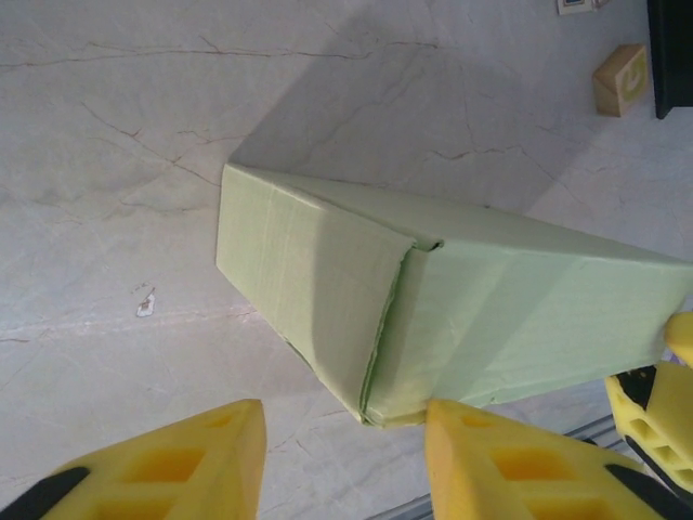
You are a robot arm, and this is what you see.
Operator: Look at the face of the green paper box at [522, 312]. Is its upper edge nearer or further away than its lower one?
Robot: nearer
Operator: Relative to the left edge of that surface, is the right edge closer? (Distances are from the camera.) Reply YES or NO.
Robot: NO
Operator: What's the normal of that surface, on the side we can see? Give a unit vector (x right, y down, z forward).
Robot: [0.54, 0.33, -0.77]
